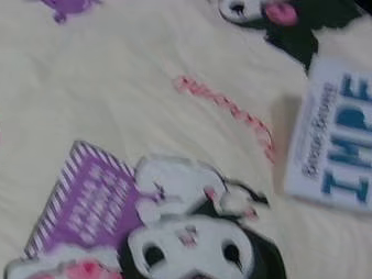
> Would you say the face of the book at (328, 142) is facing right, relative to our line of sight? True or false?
True
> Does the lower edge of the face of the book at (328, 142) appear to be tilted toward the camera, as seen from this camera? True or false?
True
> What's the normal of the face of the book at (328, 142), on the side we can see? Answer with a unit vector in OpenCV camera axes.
[0.22, -0.46, -0.86]
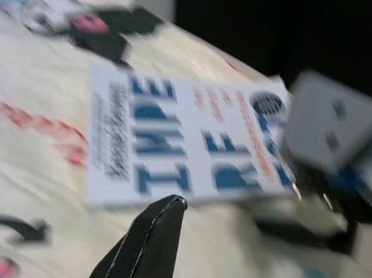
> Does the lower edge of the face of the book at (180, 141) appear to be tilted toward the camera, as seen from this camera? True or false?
True
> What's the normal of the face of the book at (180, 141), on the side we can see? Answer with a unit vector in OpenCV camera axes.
[0.17, -0.56, -0.81]
